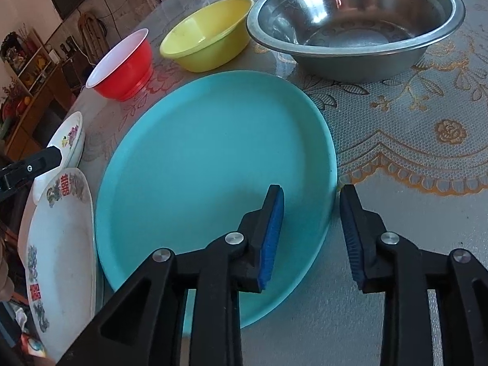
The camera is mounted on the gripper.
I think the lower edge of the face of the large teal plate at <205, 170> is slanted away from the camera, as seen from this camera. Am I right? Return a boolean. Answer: False
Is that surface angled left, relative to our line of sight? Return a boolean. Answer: True
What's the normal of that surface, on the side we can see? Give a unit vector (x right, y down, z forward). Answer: x=-0.43, y=-0.40, z=-0.81
